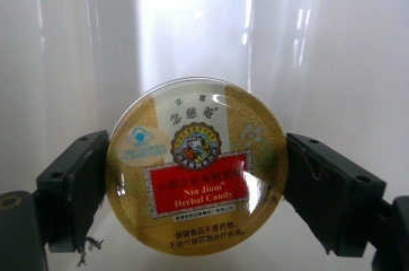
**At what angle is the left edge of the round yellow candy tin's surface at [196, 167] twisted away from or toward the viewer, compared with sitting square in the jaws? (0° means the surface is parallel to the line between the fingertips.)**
4 degrees toward the viewer

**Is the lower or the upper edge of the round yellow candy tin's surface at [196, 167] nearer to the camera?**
The upper edge

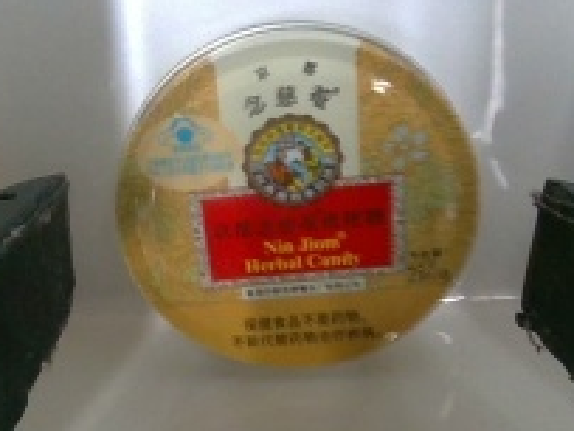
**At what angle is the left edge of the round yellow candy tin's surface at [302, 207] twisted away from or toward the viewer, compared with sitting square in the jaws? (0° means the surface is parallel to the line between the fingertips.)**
1 degree away from the viewer

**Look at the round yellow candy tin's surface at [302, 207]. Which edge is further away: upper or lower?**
The lower edge

